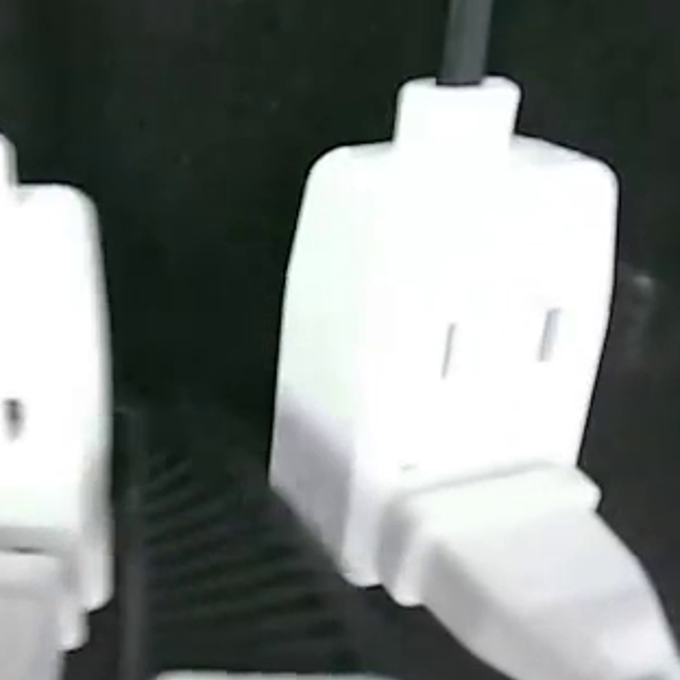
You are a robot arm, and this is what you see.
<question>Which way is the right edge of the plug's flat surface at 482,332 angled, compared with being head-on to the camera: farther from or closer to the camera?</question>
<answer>Farther.</answer>
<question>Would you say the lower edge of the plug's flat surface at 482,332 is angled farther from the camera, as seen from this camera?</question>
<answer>Yep.</answer>
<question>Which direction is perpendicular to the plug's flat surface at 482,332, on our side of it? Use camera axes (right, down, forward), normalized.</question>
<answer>[0.37, 0.43, -0.83]</answer>
